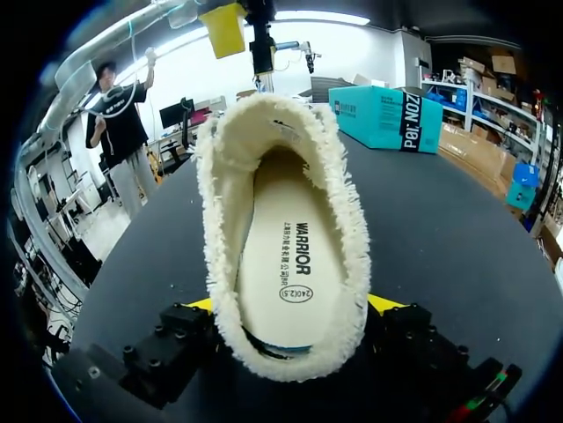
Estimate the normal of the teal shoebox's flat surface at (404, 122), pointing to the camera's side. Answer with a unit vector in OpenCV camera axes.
(0.05, 0.58, -0.82)

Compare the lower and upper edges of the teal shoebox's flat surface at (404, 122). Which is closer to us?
Upper.

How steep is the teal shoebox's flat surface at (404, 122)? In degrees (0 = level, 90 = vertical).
89 deg.

